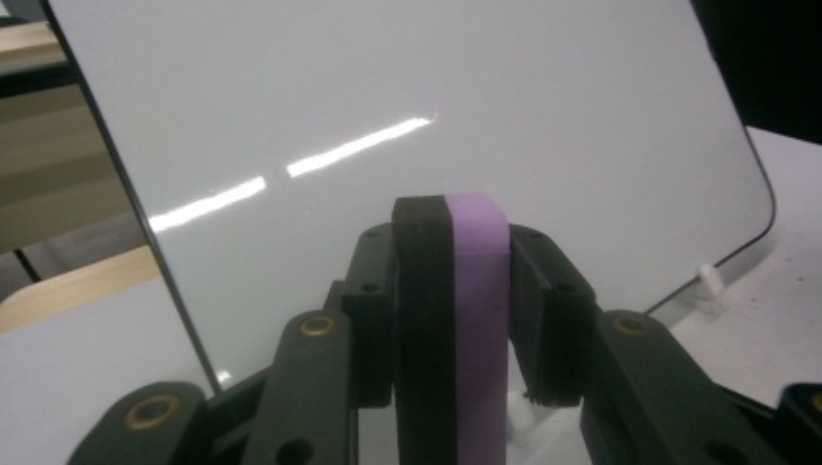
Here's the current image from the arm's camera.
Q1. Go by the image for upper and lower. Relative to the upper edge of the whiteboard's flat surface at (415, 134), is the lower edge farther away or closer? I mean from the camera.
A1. Closer

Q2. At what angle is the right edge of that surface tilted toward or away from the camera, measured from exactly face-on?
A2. Away by 20 deg

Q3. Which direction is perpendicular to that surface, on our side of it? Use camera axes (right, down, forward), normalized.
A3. x=0.31, y=-0.14, z=-0.94

